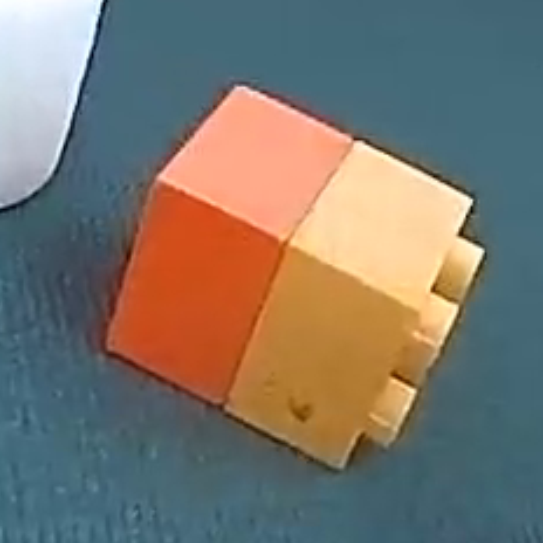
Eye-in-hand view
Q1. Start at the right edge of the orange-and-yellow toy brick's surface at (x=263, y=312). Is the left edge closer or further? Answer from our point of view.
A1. further

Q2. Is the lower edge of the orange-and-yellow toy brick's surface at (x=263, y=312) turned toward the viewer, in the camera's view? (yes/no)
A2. no

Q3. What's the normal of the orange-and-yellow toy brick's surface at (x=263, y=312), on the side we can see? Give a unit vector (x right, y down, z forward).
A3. (-0.32, 0.48, -0.81)

